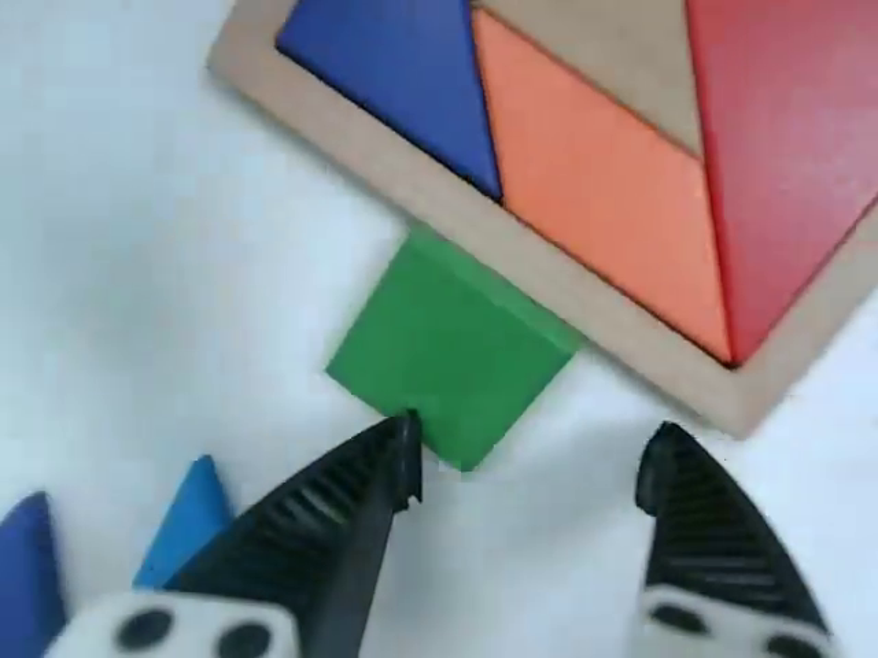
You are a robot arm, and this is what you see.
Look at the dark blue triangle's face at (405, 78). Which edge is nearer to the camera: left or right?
right

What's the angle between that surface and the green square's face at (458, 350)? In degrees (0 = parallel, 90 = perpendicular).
4 degrees

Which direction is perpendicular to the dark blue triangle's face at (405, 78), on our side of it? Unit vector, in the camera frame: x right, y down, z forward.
x=-0.14, y=0.22, z=-0.97

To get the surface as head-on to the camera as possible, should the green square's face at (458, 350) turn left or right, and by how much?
turn it right by 6 degrees

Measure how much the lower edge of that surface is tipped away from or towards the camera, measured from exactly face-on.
away by 19 degrees

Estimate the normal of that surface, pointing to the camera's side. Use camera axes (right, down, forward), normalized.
x=-0.12, y=0.29, z=-0.95

